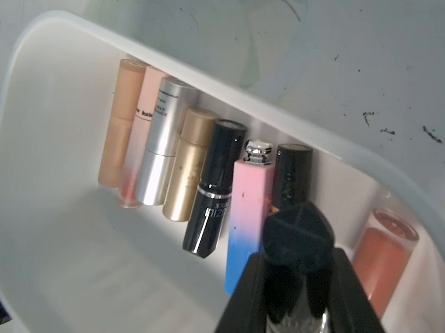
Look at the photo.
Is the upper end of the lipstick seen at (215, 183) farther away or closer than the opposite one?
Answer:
closer
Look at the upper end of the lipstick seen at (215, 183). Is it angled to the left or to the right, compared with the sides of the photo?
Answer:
right
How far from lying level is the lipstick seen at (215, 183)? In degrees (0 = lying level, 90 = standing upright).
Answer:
1 degree
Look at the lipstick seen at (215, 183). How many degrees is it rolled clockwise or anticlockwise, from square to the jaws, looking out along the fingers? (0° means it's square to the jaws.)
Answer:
clockwise by 17 degrees
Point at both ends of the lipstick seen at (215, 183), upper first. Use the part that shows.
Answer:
(231, 120) and (197, 256)
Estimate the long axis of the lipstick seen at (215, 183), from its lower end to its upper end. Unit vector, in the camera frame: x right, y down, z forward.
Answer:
(0.22, -0.92, -0.33)
